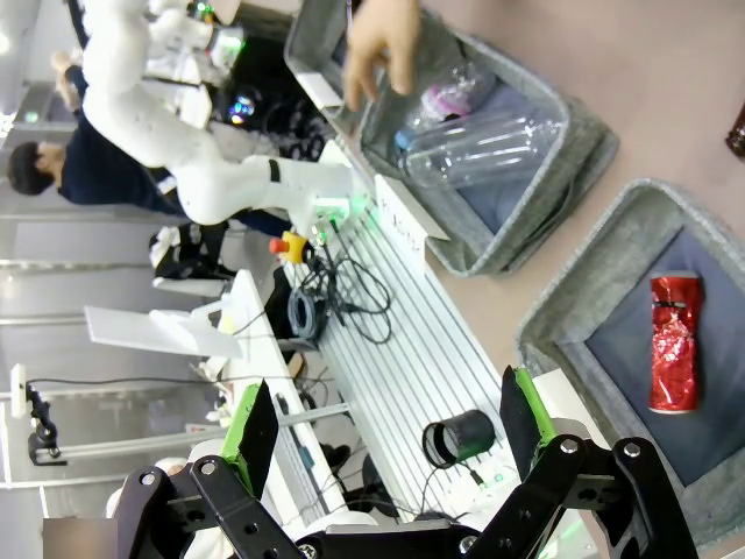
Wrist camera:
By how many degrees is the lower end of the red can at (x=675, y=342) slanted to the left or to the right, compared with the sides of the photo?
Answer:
Left by 3 deg
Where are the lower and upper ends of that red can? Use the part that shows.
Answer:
(x=669, y=413) and (x=675, y=271)
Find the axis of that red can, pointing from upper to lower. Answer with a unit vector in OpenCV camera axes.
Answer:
x=-0.04, y=1.00, z=-0.09
